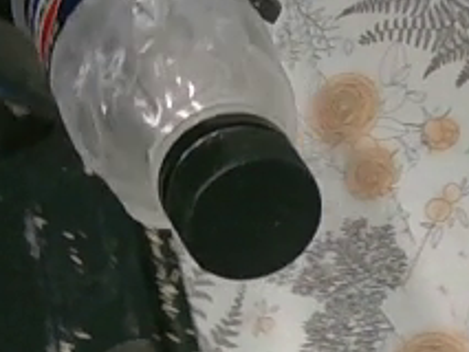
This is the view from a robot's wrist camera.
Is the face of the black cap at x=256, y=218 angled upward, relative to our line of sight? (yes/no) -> no
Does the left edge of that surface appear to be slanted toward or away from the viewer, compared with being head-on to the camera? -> toward
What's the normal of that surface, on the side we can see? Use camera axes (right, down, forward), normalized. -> [0.20, 0.39, -0.90]
